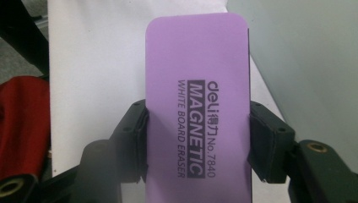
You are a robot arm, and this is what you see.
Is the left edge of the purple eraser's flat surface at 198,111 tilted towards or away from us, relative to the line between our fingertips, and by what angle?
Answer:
7 deg away
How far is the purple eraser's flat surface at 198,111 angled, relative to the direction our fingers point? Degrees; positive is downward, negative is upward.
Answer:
-19
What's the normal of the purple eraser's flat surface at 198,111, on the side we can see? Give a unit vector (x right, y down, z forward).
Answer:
x=-0.12, y=-0.03, z=-0.99
